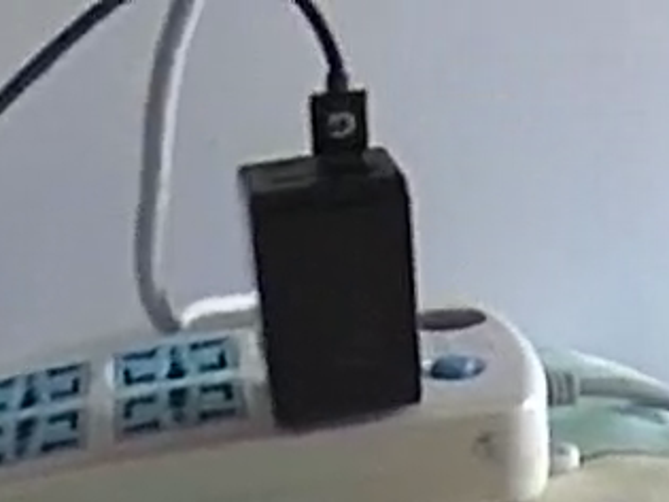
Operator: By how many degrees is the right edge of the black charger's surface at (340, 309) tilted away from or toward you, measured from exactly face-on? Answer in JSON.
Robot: {"direction": "away", "degrees": 6}
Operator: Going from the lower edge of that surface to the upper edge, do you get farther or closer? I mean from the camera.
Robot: Closer
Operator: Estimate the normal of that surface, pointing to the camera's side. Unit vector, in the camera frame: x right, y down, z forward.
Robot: [0.09, 0.30, -0.95]
